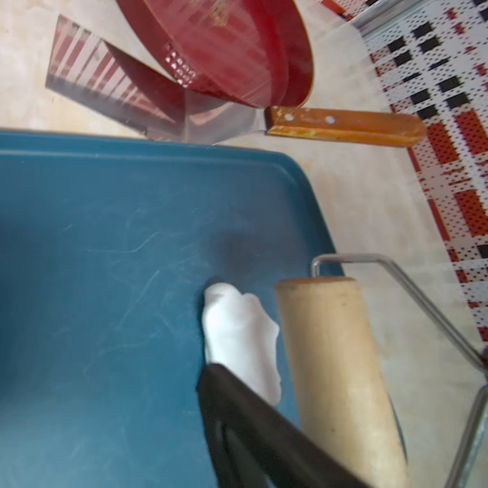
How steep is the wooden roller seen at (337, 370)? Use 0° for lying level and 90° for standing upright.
5 degrees.
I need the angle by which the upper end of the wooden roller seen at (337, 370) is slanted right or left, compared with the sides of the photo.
Left by 14 degrees.
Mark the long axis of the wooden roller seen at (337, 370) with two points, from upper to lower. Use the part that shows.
(314, 277) and (365, 485)
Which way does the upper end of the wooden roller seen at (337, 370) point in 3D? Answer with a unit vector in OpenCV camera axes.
x=-0.16, y=-0.99, z=0.06
